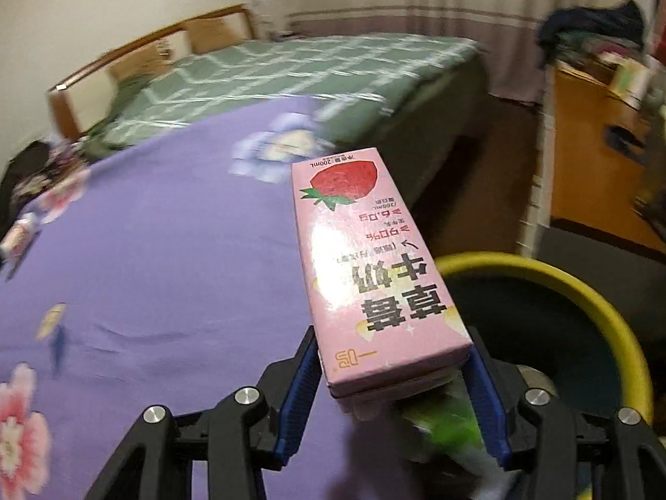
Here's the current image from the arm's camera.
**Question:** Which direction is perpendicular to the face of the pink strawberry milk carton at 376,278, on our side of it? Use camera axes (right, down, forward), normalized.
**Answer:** x=-0.16, y=-0.64, z=-0.75

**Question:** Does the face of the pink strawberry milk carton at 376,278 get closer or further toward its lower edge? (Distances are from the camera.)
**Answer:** Closer

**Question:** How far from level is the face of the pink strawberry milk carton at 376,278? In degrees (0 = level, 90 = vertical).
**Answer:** 5 deg

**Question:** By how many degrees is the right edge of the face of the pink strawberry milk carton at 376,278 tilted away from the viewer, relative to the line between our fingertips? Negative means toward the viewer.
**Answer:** -1

